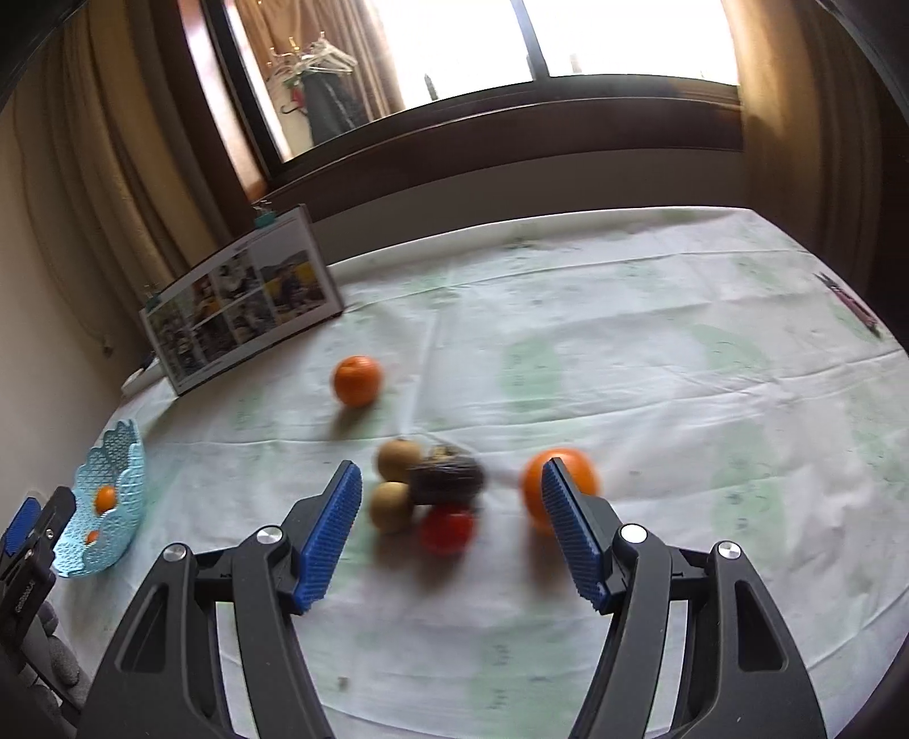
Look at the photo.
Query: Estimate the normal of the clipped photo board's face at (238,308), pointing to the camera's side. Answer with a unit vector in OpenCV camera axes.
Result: [0.15, 0.32, -0.93]
